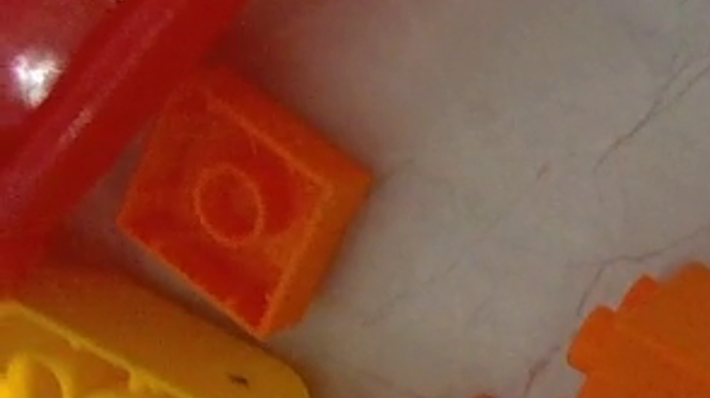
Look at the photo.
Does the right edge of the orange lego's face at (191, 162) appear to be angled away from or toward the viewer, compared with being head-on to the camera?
Toward
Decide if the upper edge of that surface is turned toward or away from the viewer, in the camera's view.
Toward
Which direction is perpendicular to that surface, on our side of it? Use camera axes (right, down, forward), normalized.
x=-0.51, y=0.31, z=-0.80
